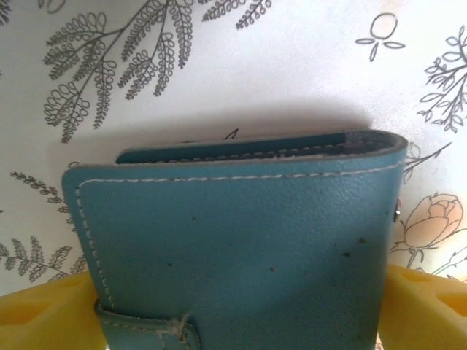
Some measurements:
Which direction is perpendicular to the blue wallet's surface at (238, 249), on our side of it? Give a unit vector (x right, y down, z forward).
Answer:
x=-0.07, y=0.34, z=-0.94
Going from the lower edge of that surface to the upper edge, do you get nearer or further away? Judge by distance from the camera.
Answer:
Nearer
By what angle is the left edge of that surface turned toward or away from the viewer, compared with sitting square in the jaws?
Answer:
3° away
